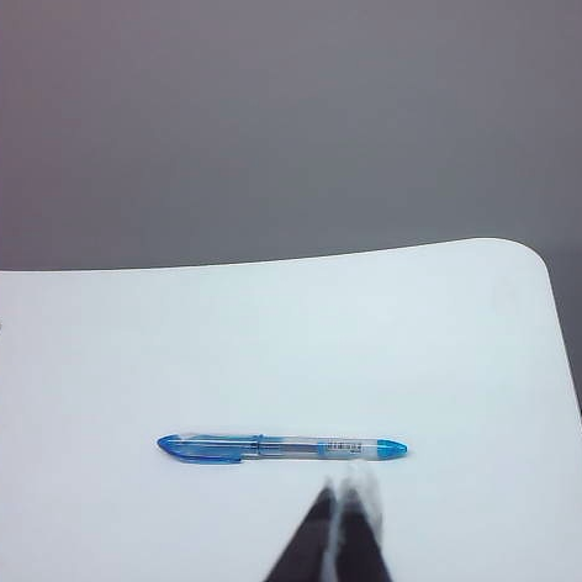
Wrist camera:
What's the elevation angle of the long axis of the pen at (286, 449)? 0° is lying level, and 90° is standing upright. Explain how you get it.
Ends: right (407, 450); left (155, 448)
Axis, left to right (right, down, forward): [0.96, -0.02, -0.28]
Up: [-0.21, -0.77, -0.60]
Result: 1°
